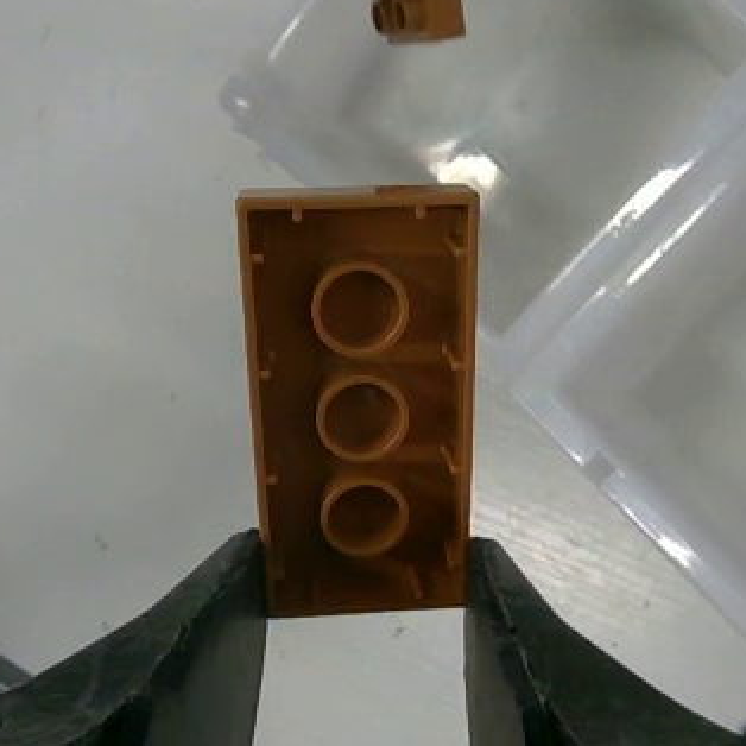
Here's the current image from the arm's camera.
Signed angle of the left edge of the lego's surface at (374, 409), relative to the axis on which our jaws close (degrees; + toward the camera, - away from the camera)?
7
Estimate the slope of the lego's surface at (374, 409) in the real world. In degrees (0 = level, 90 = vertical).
41°
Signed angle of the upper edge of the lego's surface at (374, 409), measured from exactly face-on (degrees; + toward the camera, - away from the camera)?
22
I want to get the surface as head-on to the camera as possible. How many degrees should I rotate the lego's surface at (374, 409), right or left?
Turn it 5° left
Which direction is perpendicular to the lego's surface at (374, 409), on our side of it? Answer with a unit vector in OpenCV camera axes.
[0.08, 0.34, -0.94]
